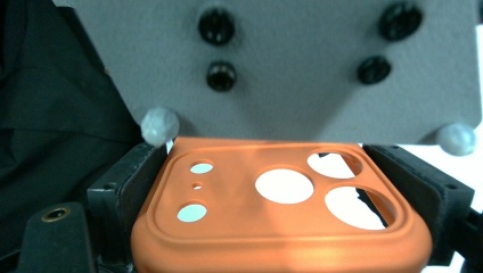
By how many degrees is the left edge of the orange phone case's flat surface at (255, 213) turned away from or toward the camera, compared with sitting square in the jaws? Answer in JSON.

{"direction": "away", "degrees": 2}

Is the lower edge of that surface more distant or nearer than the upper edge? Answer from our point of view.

Nearer.

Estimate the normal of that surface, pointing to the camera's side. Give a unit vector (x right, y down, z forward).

[-0.03, -0.86, -0.51]

